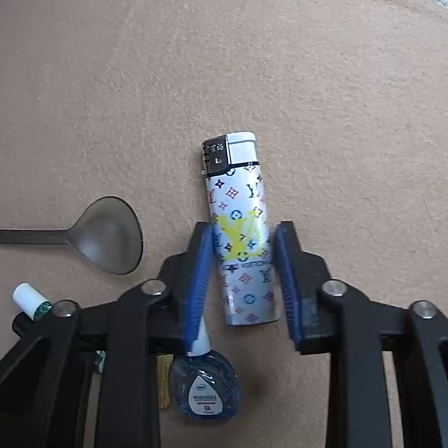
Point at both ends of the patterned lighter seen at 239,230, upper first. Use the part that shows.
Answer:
228,133 and 250,325
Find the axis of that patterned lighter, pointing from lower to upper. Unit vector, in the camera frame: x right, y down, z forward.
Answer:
x=-0.11, y=-0.99, z=-0.05
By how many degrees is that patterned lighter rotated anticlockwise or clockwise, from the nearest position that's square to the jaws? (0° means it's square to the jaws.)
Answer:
7 degrees anticlockwise
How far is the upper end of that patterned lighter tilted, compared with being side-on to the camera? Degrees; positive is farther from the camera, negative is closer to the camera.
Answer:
-5
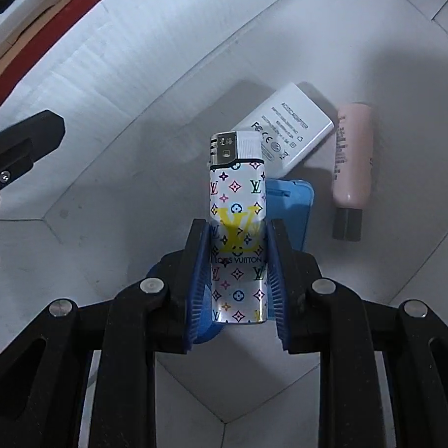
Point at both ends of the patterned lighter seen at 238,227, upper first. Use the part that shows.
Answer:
236,130 and 241,323
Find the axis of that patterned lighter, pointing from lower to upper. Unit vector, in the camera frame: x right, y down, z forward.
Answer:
x=-0.02, y=-1.00, z=0.01
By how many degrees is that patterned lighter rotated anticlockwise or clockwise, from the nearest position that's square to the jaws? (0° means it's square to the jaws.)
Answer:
2 degrees anticlockwise
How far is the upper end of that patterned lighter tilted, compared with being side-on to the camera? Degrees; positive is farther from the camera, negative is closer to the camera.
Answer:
0
